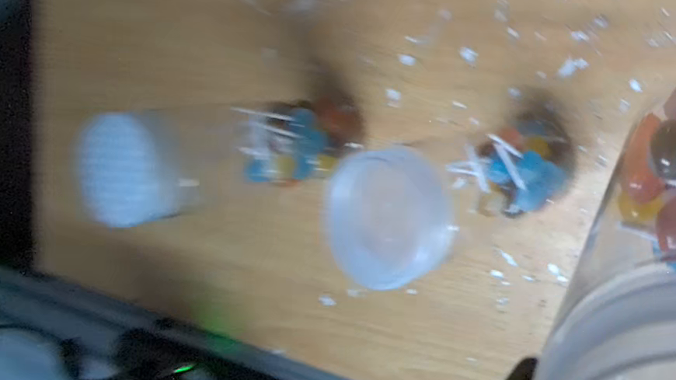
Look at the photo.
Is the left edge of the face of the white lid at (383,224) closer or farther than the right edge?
farther
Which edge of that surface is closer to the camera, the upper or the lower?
upper
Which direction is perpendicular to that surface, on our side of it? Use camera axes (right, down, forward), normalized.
[-0.65, 0.12, -0.75]
